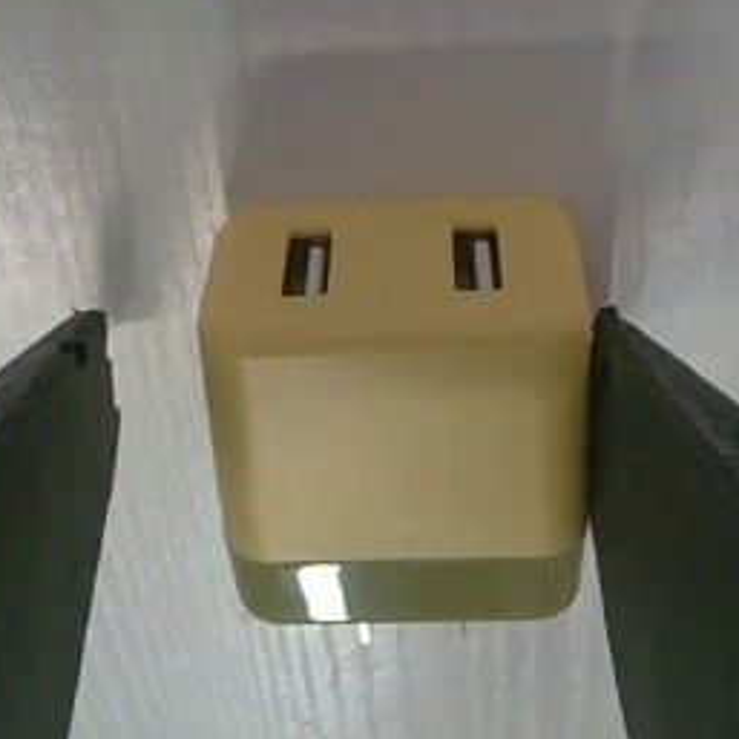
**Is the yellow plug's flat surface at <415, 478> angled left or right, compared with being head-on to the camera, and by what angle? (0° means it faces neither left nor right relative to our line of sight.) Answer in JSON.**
{"direction": "none", "degrees": 0}

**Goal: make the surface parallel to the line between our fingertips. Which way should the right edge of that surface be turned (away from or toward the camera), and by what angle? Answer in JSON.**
{"turn": "away", "degrees": 2}

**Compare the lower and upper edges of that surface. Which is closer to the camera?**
the upper edge

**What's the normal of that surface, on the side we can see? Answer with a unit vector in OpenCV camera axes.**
x=-0.03, y=0.59, z=-0.81

